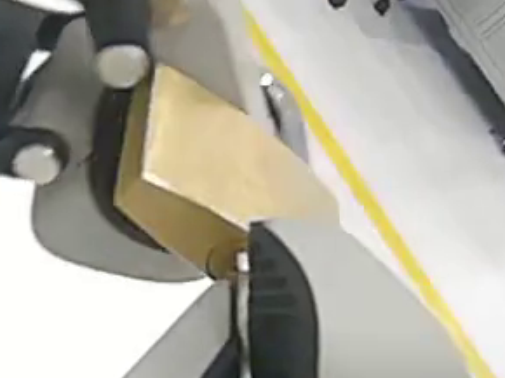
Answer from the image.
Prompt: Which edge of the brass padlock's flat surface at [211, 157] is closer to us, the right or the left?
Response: The left edge.

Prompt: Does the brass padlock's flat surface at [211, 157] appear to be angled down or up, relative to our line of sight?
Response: Up.

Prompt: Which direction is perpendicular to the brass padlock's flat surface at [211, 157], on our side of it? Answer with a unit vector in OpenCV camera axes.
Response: [0.53, -0.45, -0.72]

